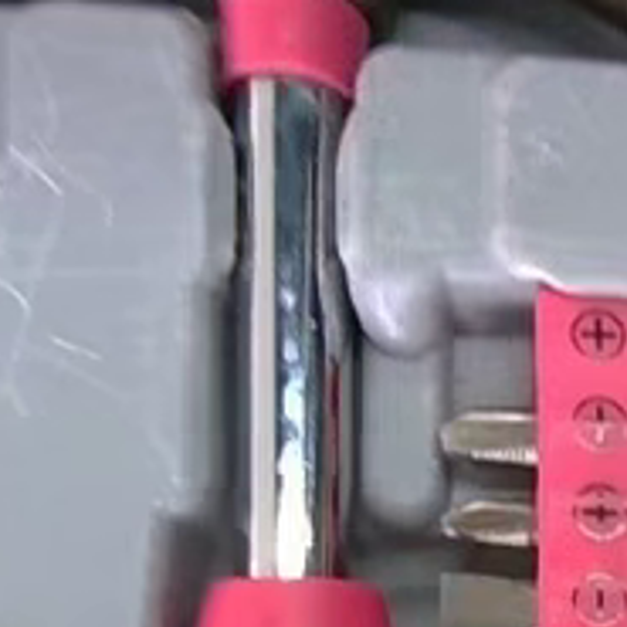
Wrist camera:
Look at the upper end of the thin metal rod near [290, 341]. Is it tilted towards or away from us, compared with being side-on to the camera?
Away
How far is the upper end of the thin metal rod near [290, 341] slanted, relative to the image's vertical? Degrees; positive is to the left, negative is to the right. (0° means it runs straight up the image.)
2
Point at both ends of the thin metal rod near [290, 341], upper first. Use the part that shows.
[282, 80] and [297, 577]
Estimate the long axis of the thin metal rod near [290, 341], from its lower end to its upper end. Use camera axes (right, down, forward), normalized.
x=0.03, y=-0.93, z=0.36
